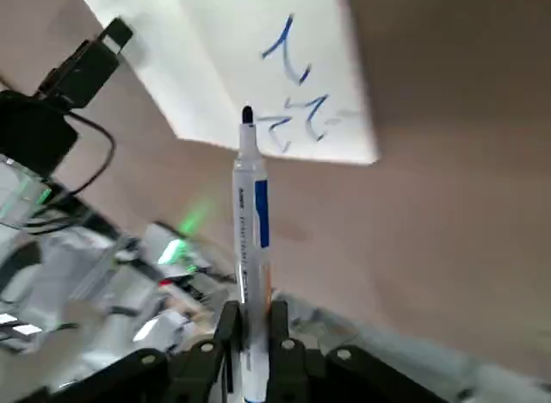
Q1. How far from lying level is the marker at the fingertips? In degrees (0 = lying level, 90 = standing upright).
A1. 42 deg

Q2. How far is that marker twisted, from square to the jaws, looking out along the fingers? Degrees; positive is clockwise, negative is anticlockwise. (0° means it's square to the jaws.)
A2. -1

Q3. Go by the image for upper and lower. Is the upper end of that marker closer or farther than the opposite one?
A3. closer

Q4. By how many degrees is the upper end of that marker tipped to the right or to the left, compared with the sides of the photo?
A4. to the left by 3 deg

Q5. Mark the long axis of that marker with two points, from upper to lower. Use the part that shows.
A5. column 246, row 106 and column 259, row 402

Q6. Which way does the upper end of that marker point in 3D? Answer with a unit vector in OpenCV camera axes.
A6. x=-0.03, y=-0.99, z=-0.16

